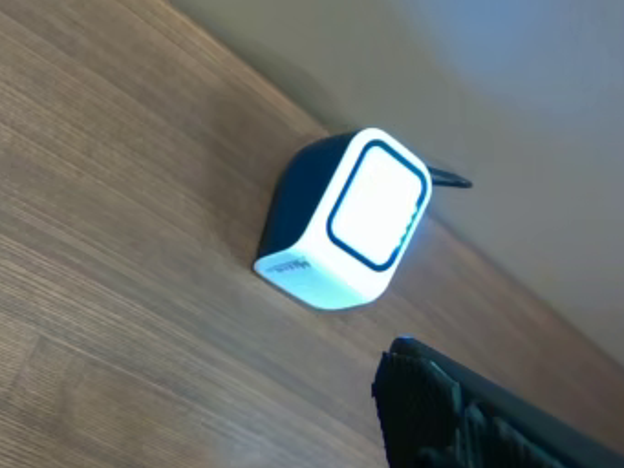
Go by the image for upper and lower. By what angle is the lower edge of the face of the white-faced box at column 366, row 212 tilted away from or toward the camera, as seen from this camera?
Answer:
7 deg away
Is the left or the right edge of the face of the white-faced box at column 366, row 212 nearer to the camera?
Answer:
left
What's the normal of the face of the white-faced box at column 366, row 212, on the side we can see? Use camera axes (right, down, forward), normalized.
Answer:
(0.62, 0.12, -0.78)
